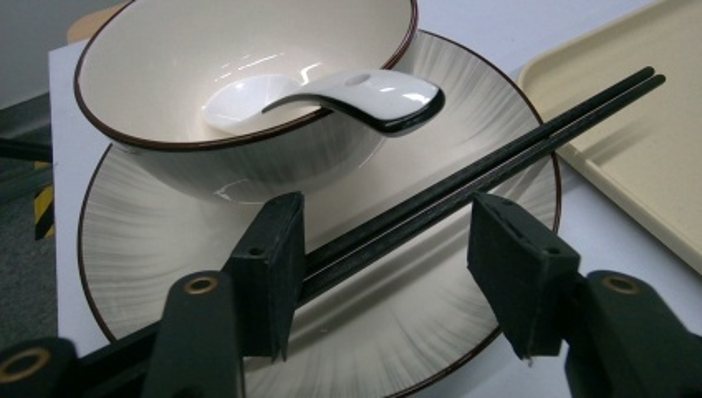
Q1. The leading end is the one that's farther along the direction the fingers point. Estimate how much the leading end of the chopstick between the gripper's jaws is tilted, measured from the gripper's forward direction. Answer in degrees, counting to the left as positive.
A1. -59

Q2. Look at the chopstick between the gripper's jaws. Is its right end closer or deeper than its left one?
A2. deeper

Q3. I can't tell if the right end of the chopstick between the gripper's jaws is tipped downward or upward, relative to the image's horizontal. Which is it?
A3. up

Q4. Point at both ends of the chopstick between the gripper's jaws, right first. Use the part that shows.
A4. 660,72 and 289,289

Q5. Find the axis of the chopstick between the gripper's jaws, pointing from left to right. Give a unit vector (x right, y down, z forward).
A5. x=0.82, y=-0.42, z=0.38

